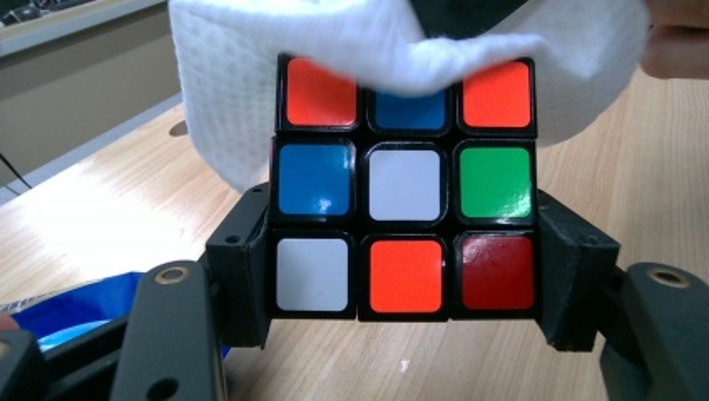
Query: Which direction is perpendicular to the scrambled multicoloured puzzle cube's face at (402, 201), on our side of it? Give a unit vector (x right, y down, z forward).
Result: x=0.00, y=-0.13, z=-0.99
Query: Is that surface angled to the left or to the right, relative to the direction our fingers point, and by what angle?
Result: 0°
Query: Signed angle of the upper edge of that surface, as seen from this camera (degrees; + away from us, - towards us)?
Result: 7
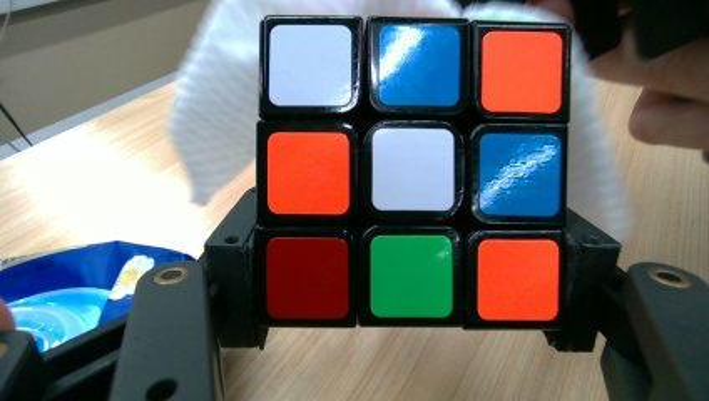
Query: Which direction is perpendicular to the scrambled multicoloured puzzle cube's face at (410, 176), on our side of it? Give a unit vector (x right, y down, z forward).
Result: x=-0.06, y=0.14, z=-0.99
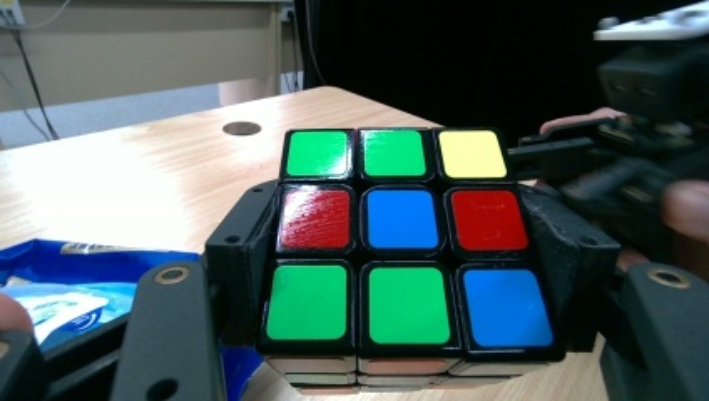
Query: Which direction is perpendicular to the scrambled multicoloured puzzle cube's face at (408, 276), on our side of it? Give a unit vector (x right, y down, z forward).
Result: x=-0.02, y=-0.51, z=-0.86
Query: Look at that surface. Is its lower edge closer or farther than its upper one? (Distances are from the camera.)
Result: Closer
